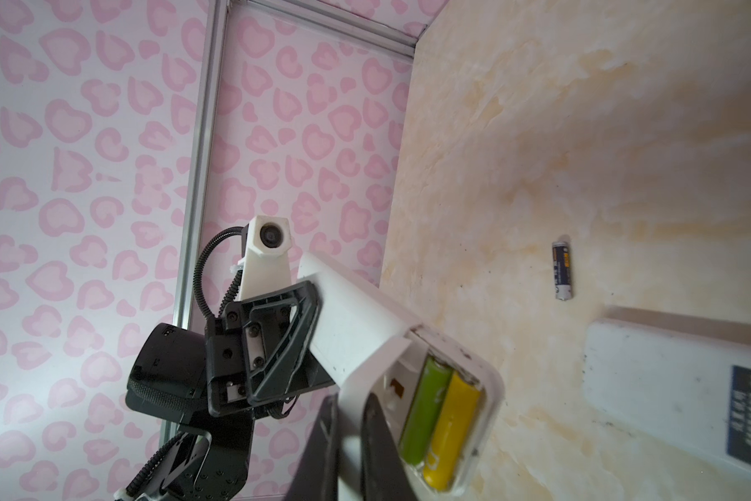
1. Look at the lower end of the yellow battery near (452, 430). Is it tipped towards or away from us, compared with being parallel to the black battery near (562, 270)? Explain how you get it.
Ends: lower (432, 487); upper (469, 378)
Axis, upper to lower (right, down, forward): [-0.26, 0.96, 0.14]
Other ends: lower (564, 300); upper (559, 239)
Other axis, upper to lower: [-0.05, 0.98, -0.20]
Result: away
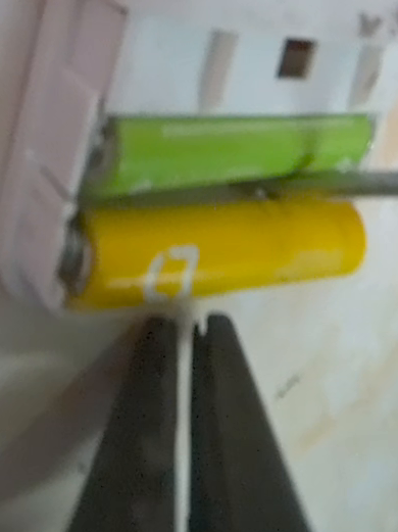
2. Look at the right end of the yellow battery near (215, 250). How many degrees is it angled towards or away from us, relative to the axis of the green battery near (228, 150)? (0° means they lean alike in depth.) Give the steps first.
Ends: right (364, 235); left (66, 265)
Axis, left to right (right, down, forward): [0.81, -0.08, 0.58]
Other ends: right (376, 139); left (82, 160)
Other axis, left to right: [0.79, -0.14, 0.60]
Result: 2 degrees towards
